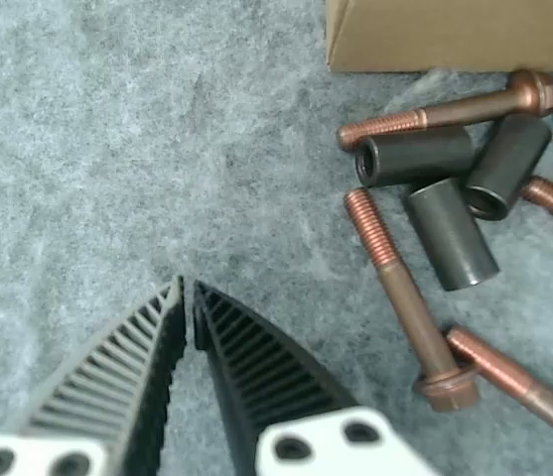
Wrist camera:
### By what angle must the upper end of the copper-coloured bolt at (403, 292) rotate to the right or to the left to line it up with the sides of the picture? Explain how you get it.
Ends: upper (354, 190); lower (459, 409)
Result: turn it 26 deg right

